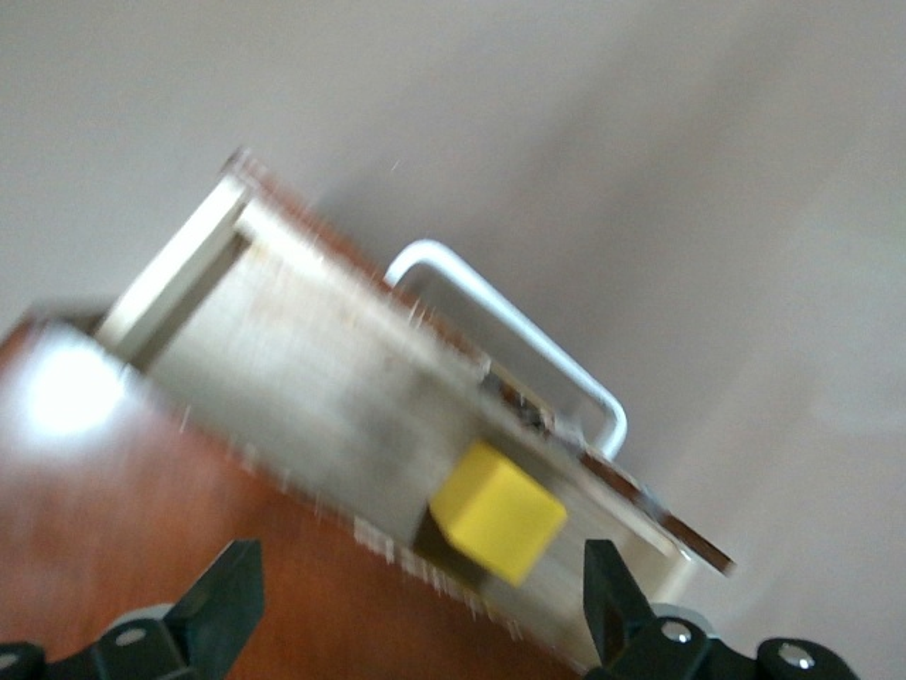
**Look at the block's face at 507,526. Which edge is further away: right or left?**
The right edge

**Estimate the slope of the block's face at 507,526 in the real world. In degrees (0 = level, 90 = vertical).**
6 deg

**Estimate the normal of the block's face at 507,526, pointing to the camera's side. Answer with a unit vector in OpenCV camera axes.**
x=0.24, y=-0.02, z=-0.97

